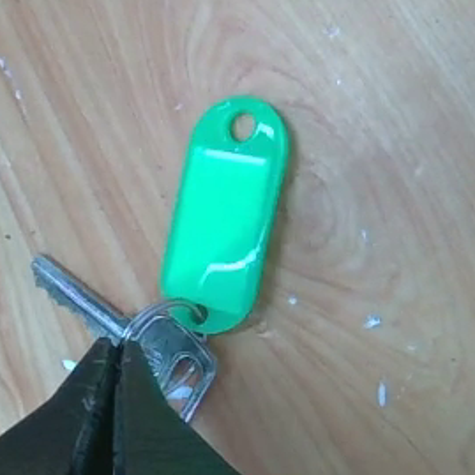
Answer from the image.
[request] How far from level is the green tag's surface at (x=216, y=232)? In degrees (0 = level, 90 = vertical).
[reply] 2 degrees.
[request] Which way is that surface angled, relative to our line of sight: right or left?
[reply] Left.
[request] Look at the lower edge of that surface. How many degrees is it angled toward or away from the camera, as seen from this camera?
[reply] 0 degrees.
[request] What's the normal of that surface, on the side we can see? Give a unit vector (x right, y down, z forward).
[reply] [-0.32, 0.01, -0.95]
